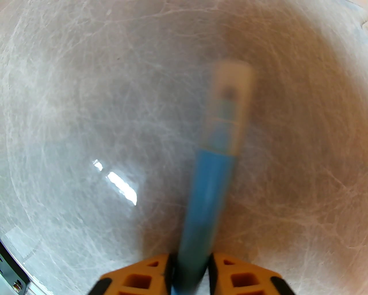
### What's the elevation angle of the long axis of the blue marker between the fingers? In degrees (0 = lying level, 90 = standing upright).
5°

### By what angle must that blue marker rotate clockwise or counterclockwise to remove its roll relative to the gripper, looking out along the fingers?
turn it 14° counterclockwise

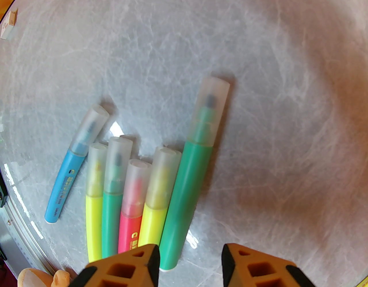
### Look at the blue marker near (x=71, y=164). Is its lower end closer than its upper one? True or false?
false

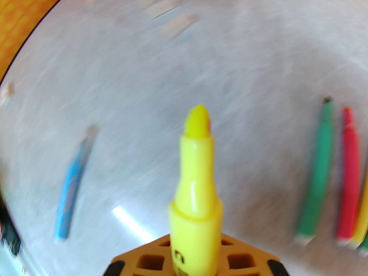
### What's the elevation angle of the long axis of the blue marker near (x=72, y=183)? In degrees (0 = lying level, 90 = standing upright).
6°

